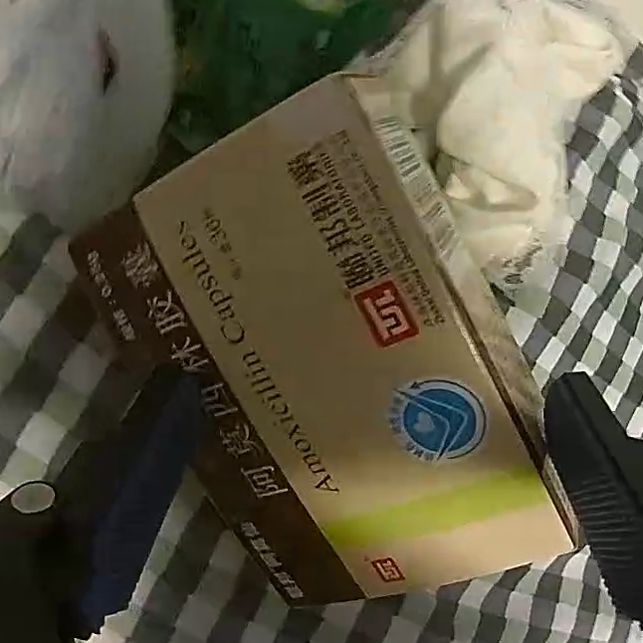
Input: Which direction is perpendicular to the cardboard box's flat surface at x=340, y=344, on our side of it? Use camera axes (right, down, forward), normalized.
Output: [-0.32, 0.39, -0.86]
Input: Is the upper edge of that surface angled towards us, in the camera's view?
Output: yes
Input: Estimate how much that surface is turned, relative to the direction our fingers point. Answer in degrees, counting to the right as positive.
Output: -14
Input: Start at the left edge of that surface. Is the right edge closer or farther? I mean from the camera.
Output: closer
